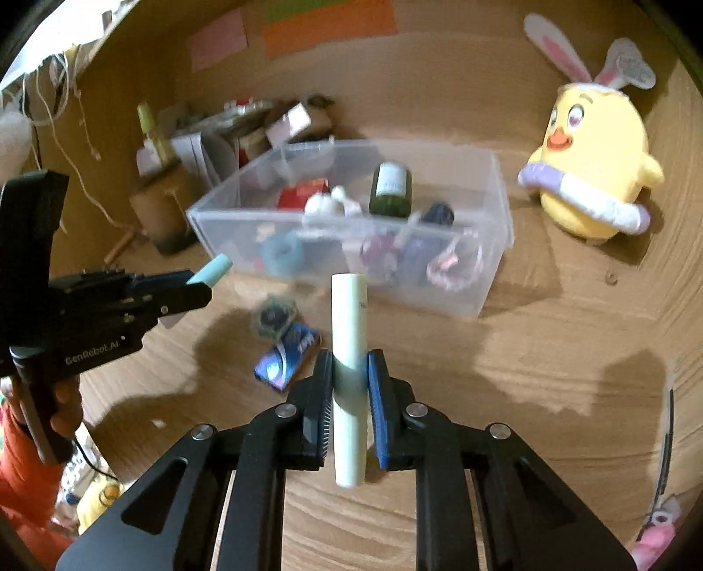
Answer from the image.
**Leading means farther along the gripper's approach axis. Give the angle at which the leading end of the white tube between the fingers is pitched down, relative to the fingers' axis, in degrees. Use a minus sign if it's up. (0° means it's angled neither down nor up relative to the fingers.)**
-75

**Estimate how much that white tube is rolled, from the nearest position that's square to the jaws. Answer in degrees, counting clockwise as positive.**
0

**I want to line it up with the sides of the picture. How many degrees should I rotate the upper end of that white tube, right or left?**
0°

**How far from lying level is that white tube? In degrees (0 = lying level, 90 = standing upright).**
43°

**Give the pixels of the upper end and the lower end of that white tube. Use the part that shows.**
(350, 273) and (349, 488)

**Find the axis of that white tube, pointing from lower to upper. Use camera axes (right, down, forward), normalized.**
[0.00, -1.00, 0.02]

